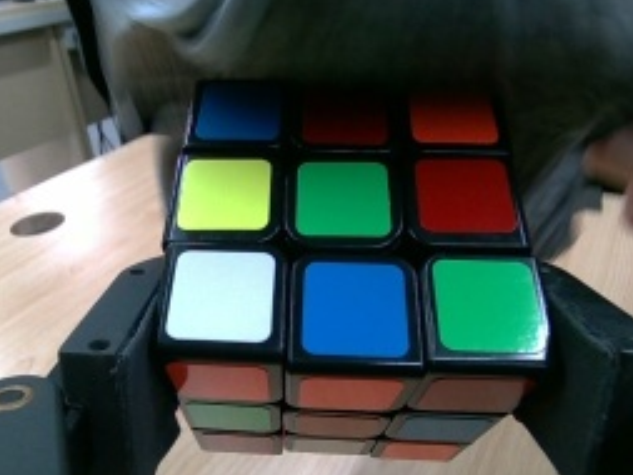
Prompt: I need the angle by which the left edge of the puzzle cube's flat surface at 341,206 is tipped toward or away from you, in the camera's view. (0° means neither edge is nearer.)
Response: 5 degrees toward me

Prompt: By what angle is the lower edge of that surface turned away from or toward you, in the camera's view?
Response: 32 degrees toward me

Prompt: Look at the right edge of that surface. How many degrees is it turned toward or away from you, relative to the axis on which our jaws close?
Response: 1 degree toward me

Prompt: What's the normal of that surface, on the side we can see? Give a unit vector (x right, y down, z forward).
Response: x=0.04, y=-0.48, z=-0.88

